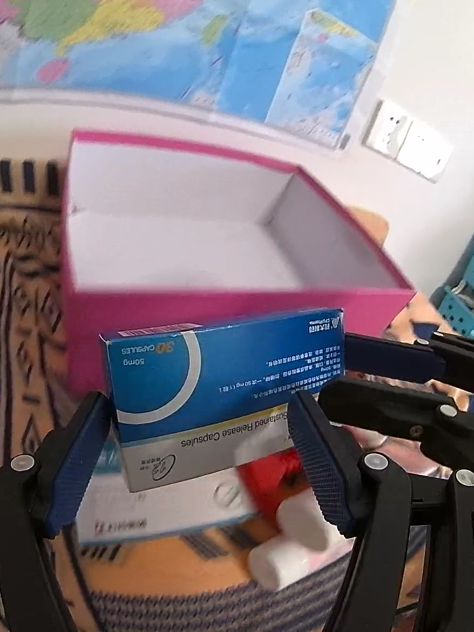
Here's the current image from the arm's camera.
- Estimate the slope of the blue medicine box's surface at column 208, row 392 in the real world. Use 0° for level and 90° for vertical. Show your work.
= Normal (right, down, forward): x=0.48, y=0.05, z=-0.88
Up: x=0.33, y=-0.68, z=-0.66
Result: 45°
